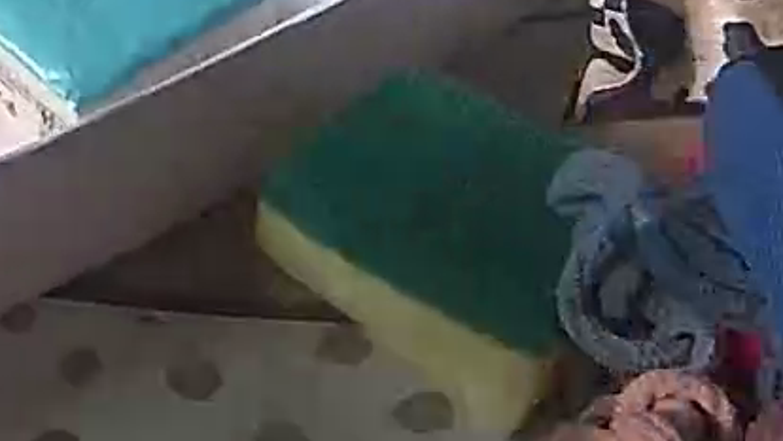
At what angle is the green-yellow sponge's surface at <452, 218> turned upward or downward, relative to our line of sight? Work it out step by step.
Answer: Normal (right, down, forward): x=-0.06, y=-0.61, z=-0.79
Result: up by 37 deg
